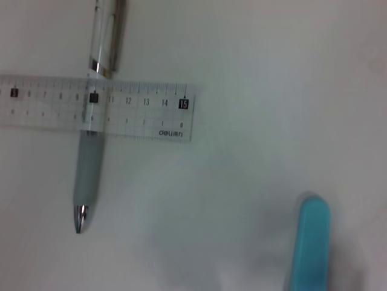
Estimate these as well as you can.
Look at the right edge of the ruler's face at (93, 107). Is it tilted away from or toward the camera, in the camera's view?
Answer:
Toward.
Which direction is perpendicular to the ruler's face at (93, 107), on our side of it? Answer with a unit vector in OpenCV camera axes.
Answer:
x=-0.28, y=-0.04, z=-0.96
